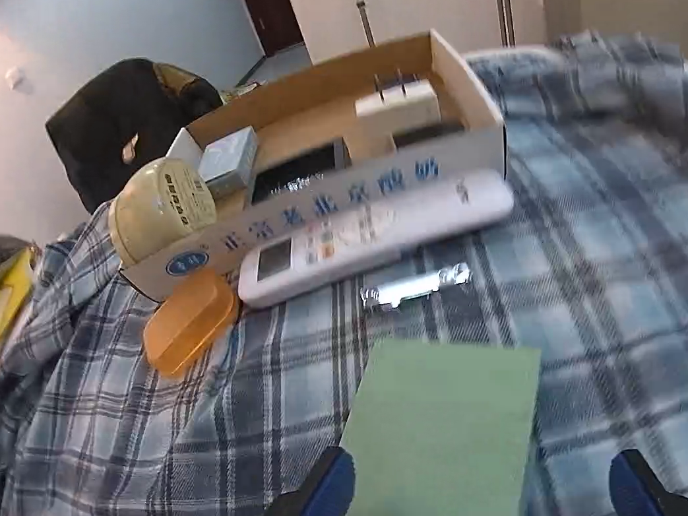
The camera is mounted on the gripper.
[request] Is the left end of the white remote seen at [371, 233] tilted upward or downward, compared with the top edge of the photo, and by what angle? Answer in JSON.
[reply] {"direction": "down", "degrees": 20}
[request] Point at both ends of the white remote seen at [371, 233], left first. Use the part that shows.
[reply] [237, 290] and [511, 188]
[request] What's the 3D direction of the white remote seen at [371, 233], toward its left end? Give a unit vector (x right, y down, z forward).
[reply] (-0.92, 0.34, 0.17)
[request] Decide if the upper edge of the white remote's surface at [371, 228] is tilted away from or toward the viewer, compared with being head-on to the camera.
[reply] Away.
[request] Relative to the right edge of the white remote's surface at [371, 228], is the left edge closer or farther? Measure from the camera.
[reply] Farther.
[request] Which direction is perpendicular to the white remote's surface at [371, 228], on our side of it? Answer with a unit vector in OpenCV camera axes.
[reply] (-0.36, -0.64, -0.68)
